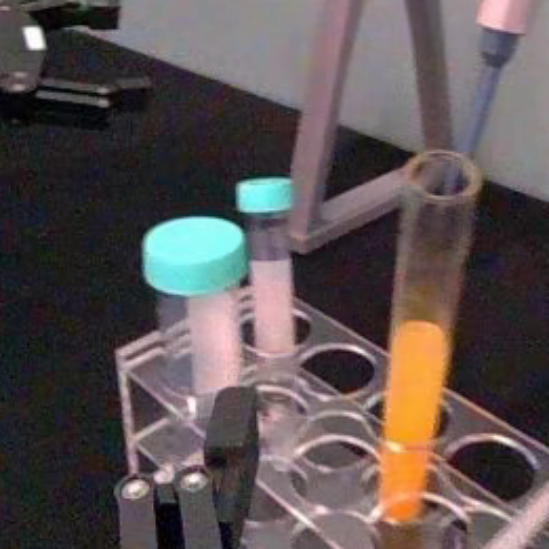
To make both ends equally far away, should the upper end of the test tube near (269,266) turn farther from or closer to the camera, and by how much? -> turn it 13° farther from the camera
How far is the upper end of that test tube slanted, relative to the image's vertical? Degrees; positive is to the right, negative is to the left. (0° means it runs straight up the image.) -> -6
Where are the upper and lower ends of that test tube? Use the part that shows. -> (260,178) and (278,355)
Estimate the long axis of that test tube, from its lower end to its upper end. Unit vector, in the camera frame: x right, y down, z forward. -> [-0.10, -0.97, -0.23]
